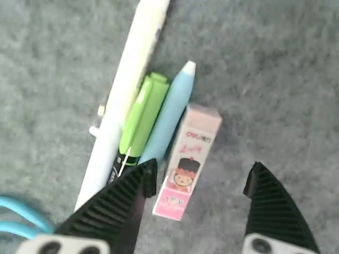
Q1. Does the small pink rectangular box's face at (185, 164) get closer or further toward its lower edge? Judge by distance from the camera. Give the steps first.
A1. Normal (right, down, forward): [0.01, 0.31, -0.95]
Result: further

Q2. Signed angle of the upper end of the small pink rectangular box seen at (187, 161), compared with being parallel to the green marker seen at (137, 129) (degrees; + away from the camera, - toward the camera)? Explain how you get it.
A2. Ends: upper (207, 106); lower (166, 219)
Axis, lower to upper (right, down, forward): [0.29, -0.91, -0.29]
Other ends: upper (161, 74); lower (113, 185)
Other axis, lower to upper: [0.41, -0.87, -0.28]
Result: -2

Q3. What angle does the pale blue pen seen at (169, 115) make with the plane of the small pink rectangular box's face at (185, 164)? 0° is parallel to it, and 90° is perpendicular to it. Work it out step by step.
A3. Ends: lower (148, 167); upper (192, 61)
Axis, upper to lower (right, down, forward): [-0.37, 0.90, 0.22]
Other normal: [0.01, 0.31, -0.95]
Result: 4°

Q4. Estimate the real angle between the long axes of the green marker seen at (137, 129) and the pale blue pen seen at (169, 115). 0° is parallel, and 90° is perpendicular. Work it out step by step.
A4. Ends: upper (161, 74); lower (113, 185)
Axis, lower to upper (right, down, forward): [0.41, -0.87, -0.28]
Other ends: upper (192, 61); lower (148, 167)
Other axis, lower to upper: [0.37, -0.90, -0.22]
Result: 4°

